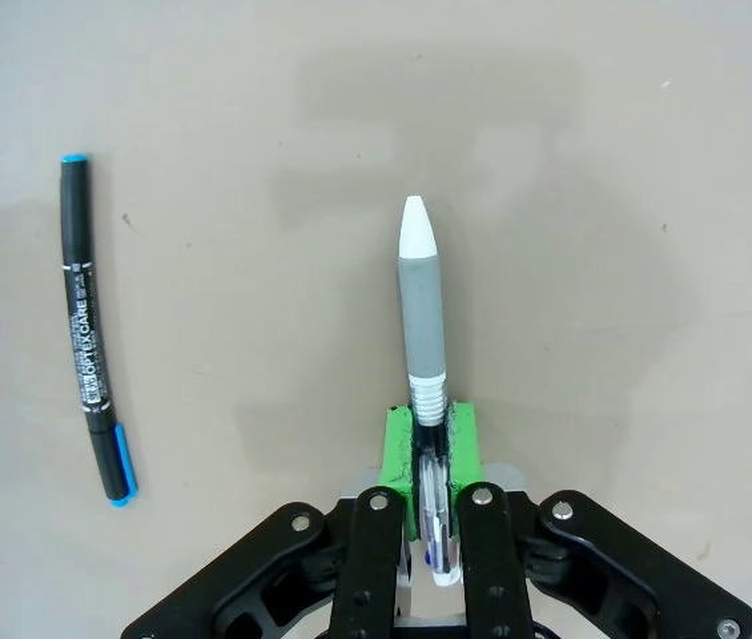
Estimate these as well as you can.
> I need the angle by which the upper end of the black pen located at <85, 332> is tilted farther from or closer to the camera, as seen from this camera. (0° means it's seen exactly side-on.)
20° closer
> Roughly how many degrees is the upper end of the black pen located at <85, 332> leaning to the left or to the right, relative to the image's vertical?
8° left
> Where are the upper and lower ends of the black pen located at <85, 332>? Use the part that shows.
<74, 154> and <125, 505>
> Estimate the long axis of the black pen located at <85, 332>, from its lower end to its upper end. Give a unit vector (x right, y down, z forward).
[0.05, -0.95, -0.32]
